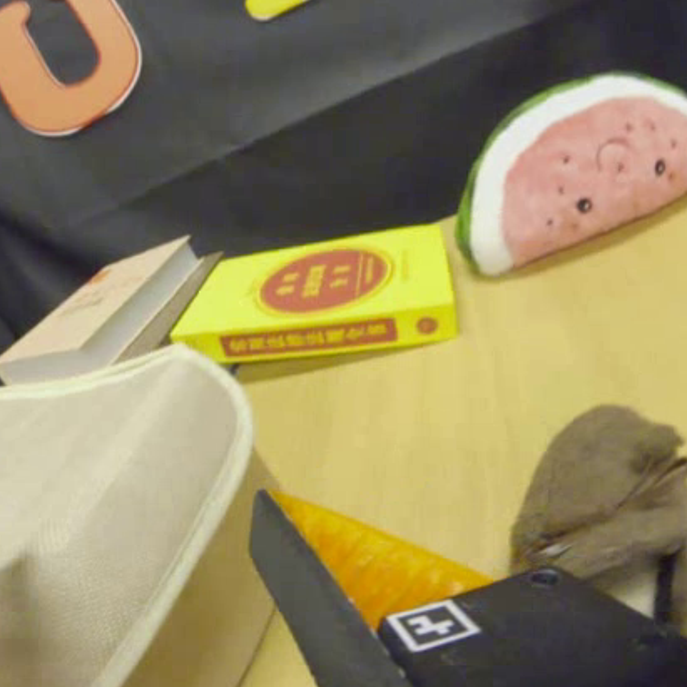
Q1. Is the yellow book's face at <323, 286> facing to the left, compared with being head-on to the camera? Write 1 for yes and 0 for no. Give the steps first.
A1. Normal (right, down, forward): [-0.21, -0.77, -0.61]
Result: 1

